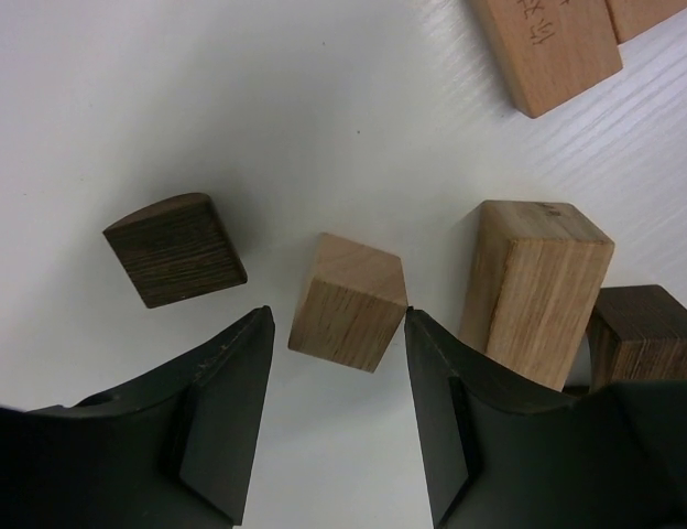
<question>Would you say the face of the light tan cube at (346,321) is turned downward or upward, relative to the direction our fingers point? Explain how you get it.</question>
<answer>Normal (right, down, forward): (-0.06, 0.47, -0.88)
Fingers: (0.01, -0.76, 0.65)
Result: Up.</answer>
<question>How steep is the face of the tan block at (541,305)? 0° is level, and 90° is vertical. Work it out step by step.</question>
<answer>Normal (right, down, forward): (-0.06, 0.49, -0.87)
Up: (-0.04, 0.50, -0.87)
Result: 1 degree.</answer>
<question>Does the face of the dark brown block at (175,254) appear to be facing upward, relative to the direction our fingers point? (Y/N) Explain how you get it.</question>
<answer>Normal (right, down, forward): (-0.02, 0.46, -0.89)
Fingers: (0.01, -0.76, 0.65)
Result: Y</answer>
